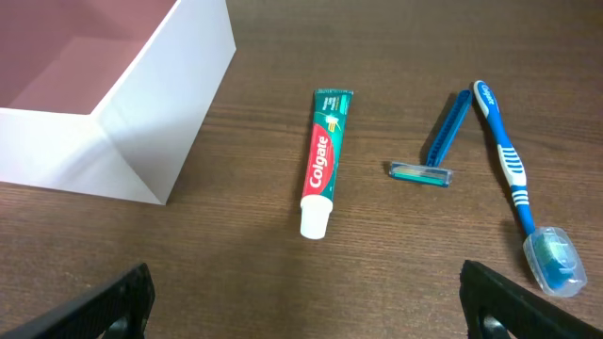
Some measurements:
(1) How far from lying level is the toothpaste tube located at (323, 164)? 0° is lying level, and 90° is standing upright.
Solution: 0°
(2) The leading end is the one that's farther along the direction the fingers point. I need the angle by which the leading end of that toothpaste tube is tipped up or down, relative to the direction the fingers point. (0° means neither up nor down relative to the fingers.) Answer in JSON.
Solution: {"direction": "up", "degrees": 31}
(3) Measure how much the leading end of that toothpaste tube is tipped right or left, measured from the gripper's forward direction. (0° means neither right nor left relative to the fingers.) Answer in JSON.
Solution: {"direction": "right", "degrees": 11}
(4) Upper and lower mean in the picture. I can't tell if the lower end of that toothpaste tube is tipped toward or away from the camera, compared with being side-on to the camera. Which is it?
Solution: toward
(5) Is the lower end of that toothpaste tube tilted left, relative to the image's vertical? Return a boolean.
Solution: true
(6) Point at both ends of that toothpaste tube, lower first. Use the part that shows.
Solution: (310, 238) and (335, 88)
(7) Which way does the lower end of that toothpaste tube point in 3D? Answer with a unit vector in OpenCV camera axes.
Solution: x=-0.17, y=0.81, z=-0.56
